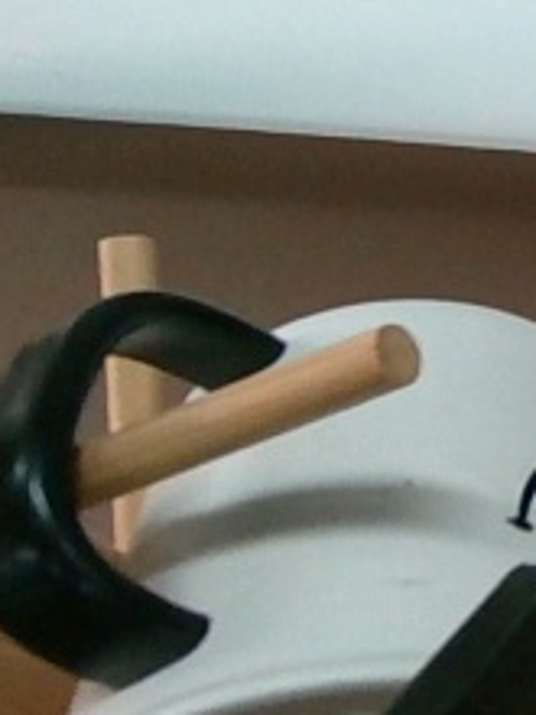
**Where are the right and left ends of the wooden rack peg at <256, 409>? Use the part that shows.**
<415, 345> and <72, 483>

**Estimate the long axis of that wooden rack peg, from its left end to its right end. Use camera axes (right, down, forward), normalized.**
[0.68, -0.29, -0.67]

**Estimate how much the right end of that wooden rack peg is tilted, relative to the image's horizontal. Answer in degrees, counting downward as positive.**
-22

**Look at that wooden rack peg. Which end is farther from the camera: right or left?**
left

